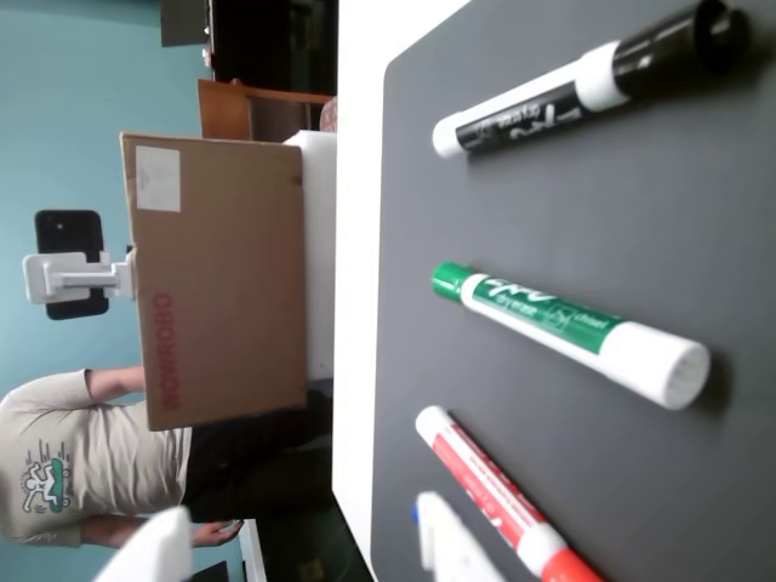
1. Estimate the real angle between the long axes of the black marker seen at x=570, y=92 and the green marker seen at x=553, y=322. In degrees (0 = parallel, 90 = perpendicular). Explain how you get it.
Ends: right x=746, y=27; left x=434, y=147
Axis, left to right (right, down, forward): (0.40, 0.11, -0.91)
Other ends: right x=702, y=387; left x=434, y=271
Other axis, left to right: (0.38, 0.25, -0.89)
Result: 8°.
